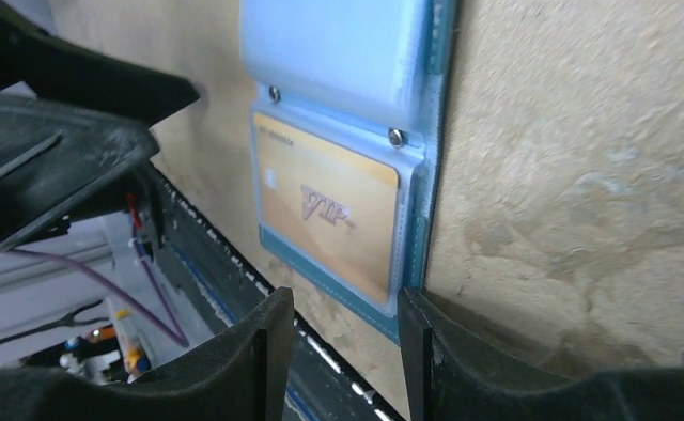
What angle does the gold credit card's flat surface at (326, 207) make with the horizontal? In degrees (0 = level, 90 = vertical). 3 degrees
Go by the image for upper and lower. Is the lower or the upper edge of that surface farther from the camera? lower
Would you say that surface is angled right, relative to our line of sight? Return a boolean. false
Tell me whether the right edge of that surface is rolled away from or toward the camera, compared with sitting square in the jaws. toward
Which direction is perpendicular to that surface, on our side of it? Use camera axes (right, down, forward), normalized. (-0.77, 0.29, -0.57)
